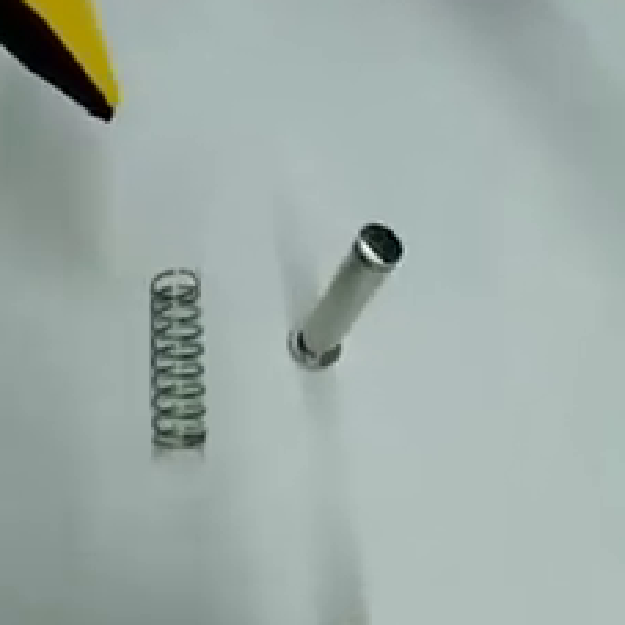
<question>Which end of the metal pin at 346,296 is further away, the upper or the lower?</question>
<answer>Lower</answer>
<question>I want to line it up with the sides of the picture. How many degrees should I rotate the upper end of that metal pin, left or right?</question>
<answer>Turn it left by 34 degrees</answer>
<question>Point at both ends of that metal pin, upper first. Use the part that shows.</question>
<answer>390,229 and 300,362</answer>
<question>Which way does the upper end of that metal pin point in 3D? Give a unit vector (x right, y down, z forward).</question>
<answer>[0.28, -0.46, -0.84]</answer>
